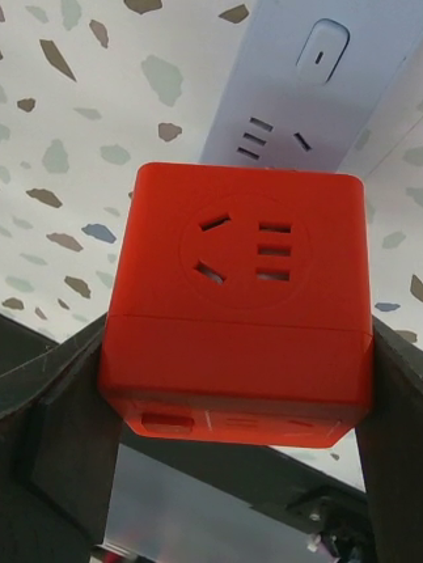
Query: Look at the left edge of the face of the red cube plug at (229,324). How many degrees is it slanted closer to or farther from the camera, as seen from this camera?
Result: 0 degrees
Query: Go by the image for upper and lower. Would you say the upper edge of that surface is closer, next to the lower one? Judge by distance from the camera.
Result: no
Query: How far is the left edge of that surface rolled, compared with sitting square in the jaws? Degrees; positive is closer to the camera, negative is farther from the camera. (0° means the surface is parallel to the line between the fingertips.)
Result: 2
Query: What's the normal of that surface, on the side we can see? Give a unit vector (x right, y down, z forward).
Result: [-0.02, -0.38, -0.92]
